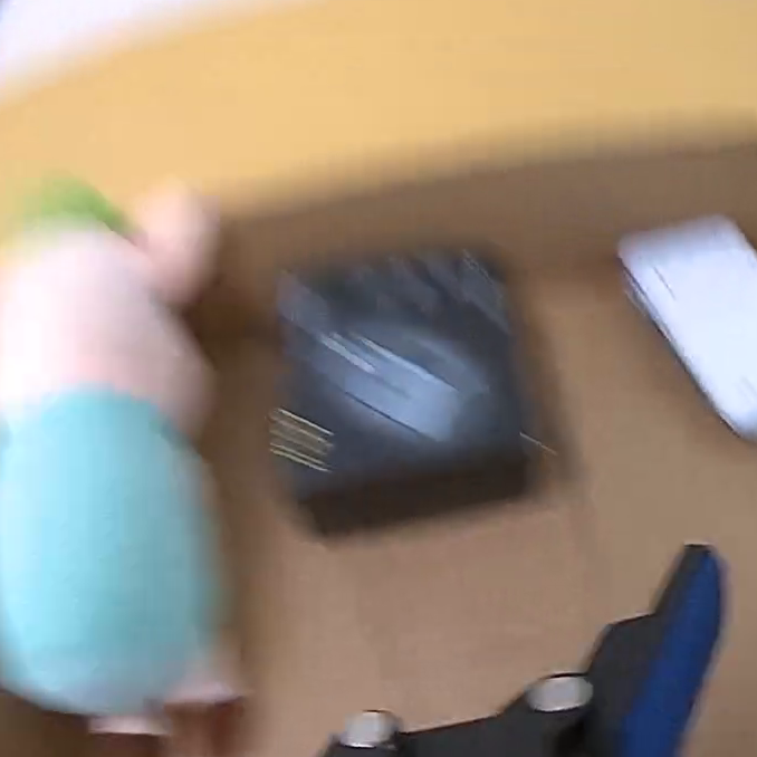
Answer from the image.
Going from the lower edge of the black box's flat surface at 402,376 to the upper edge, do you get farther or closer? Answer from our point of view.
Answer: farther
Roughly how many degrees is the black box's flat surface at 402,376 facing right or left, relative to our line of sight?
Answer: left by 9 deg
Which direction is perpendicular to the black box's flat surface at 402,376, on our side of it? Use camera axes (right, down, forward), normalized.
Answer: [-0.16, -0.59, -0.79]
